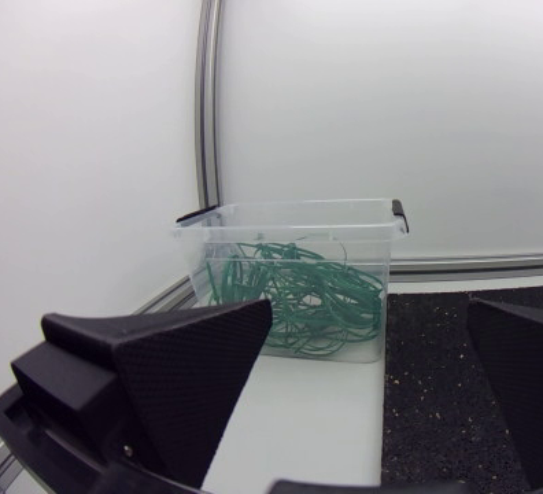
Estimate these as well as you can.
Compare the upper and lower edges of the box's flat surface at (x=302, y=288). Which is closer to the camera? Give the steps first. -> Normal (right, down, forward): [-0.36, 0.39, -0.85]
Result: the upper edge
